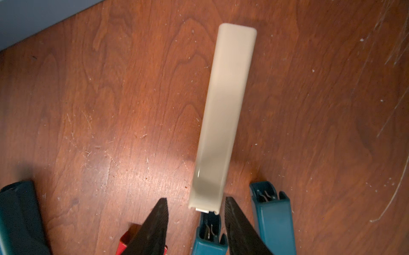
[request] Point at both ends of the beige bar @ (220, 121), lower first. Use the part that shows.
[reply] (203, 211) and (239, 24)
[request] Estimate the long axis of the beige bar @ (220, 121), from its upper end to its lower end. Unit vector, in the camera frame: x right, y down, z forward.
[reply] [-0.19, 0.97, 0.14]
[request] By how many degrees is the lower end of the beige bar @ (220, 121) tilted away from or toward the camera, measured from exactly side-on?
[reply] 6 degrees away
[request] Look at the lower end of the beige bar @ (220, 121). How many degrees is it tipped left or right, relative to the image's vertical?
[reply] 11 degrees left
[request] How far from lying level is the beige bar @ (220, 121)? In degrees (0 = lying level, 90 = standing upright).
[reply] 2 degrees
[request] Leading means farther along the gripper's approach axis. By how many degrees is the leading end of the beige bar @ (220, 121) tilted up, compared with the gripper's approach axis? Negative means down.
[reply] 71
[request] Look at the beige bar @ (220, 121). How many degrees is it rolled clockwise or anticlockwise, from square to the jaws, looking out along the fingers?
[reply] 11 degrees clockwise
